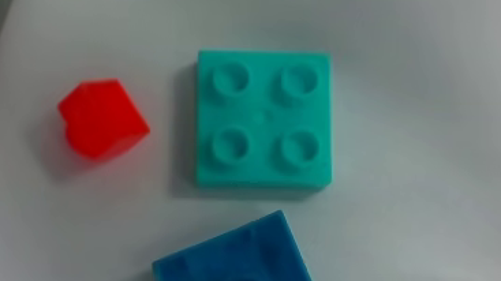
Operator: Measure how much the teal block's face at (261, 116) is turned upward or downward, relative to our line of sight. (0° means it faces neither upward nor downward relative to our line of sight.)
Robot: upward by 15°
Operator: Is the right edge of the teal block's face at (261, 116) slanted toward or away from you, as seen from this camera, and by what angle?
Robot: away from me by 7°
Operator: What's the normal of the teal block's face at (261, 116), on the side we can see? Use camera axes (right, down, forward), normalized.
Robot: (0.11, -0.22, -0.97)
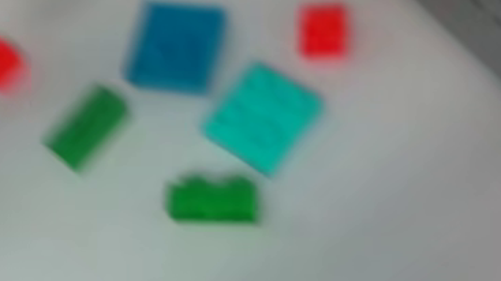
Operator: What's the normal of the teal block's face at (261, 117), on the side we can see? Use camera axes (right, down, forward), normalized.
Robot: (-0.11, -0.41, -0.90)
